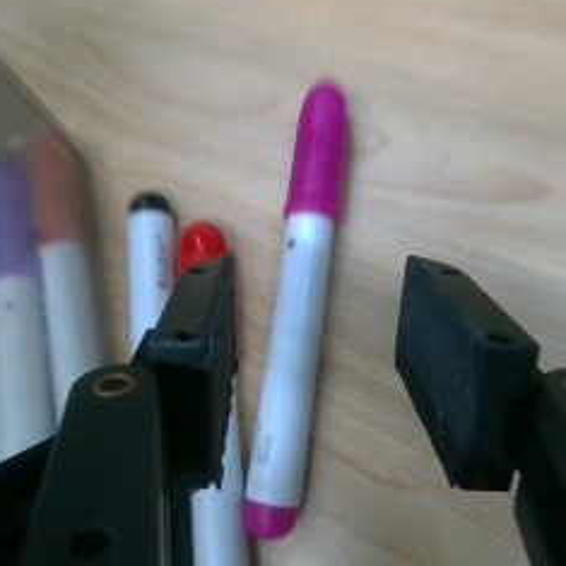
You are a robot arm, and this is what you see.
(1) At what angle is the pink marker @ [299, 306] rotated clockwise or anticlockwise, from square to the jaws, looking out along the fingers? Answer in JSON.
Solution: {"direction": "clockwise", "degrees": 9}
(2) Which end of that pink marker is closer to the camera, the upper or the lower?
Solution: Lower
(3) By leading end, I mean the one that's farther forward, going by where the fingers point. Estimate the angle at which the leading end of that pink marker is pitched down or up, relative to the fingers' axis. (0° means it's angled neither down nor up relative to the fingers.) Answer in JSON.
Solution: {"direction": "up", "degrees": 61}
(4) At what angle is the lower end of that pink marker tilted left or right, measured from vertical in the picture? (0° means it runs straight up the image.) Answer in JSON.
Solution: {"direction": "left", "degrees": 8}
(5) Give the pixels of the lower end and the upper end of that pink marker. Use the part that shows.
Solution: [268, 539] and [329, 82]
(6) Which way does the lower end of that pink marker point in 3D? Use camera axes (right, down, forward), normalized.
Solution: [-0.14, 0.97, -0.19]
